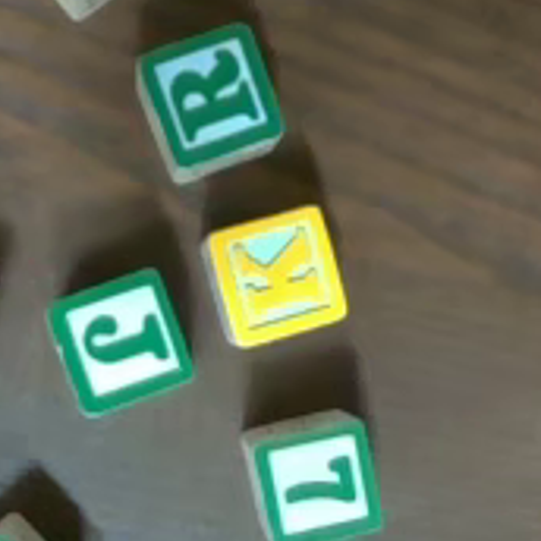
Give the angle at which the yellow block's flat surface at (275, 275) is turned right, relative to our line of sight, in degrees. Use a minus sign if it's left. 8
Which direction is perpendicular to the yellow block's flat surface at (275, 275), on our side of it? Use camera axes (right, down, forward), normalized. x=0.13, y=-0.03, z=-0.99
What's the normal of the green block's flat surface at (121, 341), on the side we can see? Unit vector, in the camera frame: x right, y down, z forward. x=0.11, y=-0.03, z=-0.99
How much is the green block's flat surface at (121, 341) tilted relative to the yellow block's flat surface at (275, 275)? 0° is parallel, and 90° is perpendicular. 1 deg.
